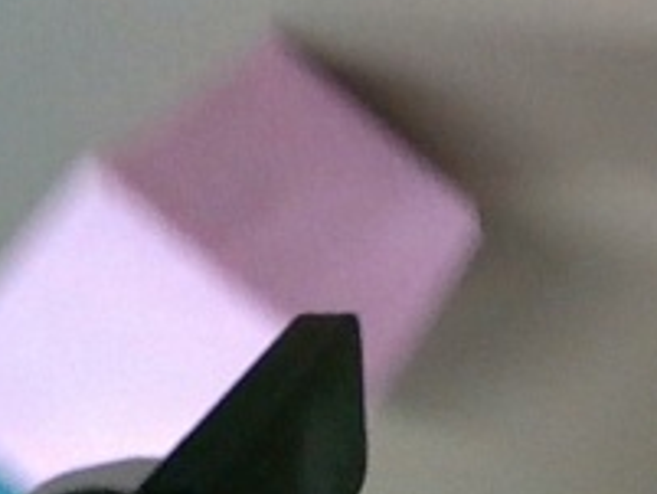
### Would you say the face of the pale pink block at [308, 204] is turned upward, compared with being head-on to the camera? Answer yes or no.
Yes

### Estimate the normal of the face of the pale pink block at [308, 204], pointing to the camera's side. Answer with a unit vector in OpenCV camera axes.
(0.53, -0.55, -0.64)

